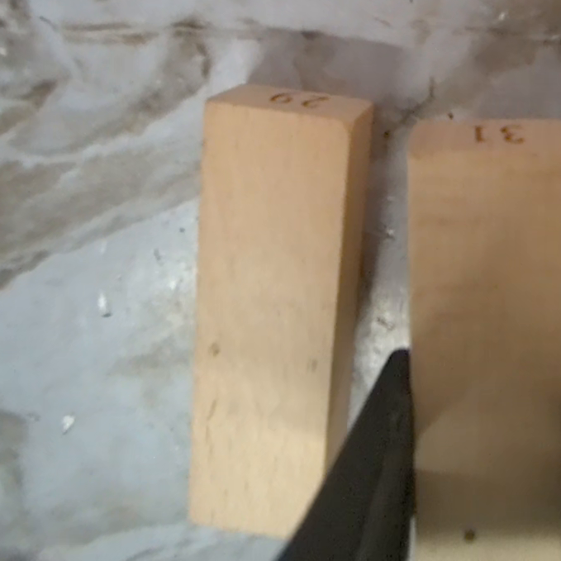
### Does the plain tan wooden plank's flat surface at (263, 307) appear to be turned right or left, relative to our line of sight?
Left.

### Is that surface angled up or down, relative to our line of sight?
Down.

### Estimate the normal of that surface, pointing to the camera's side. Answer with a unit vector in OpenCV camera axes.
(-0.36, 0.46, -0.81)

